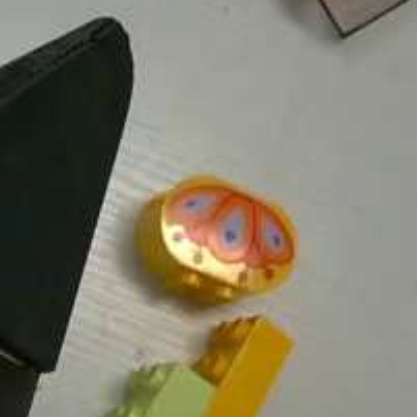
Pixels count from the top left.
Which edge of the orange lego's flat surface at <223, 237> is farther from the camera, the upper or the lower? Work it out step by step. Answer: Normal (right, down, forward): [0.39, -0.18, -0.91]
Result: upper
